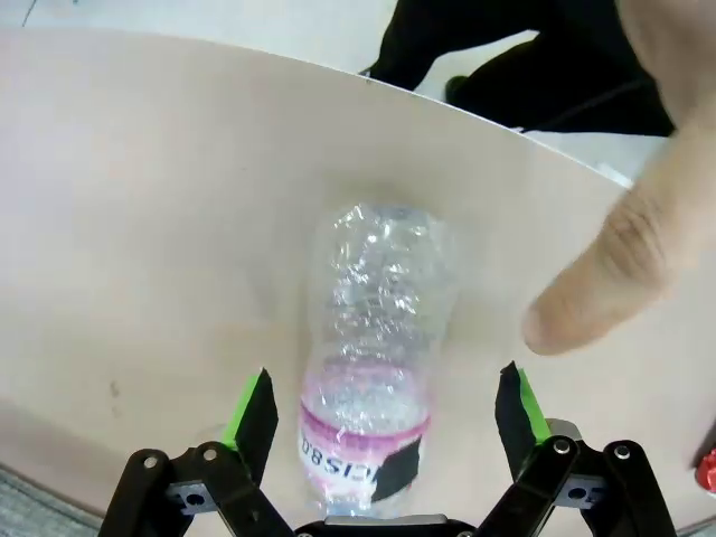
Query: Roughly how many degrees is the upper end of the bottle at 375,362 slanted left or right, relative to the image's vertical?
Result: 10 degrees right
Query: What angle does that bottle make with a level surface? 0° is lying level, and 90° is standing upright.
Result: 13 degrees
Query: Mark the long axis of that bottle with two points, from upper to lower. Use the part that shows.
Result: 400,206 and 347,518
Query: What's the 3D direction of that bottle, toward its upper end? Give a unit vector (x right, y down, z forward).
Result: (0.16, -0.99, 0.01)
